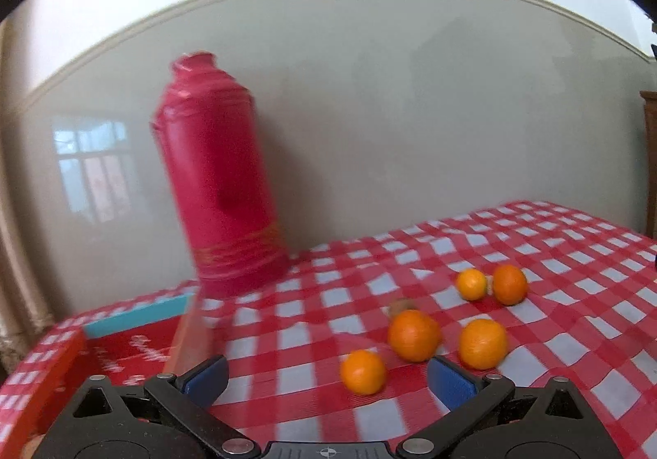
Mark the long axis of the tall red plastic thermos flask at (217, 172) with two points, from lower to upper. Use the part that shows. (249, 291) and (195, 52)
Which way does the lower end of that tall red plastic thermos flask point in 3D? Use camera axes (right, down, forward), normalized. [0.17, 0.95, 0.24]
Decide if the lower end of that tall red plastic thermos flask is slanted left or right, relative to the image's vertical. right
